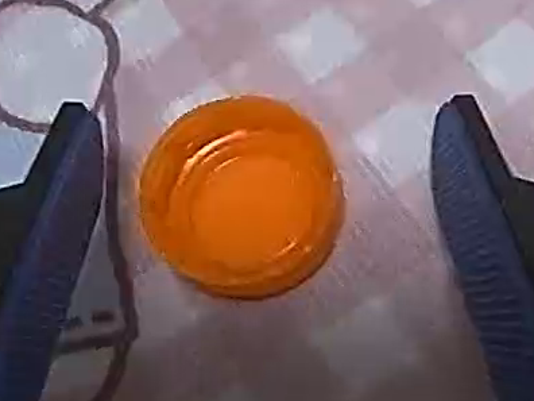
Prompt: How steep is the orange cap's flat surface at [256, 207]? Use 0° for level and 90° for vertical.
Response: 4°

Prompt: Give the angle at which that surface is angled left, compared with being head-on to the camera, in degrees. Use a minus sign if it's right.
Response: 13

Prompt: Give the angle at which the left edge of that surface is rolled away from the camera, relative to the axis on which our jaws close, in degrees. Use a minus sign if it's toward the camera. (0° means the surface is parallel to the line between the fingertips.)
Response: 12

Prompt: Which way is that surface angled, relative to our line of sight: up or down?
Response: Up

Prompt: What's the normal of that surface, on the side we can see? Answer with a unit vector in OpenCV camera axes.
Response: x=-0.20, y=-0.27, z=-0.94

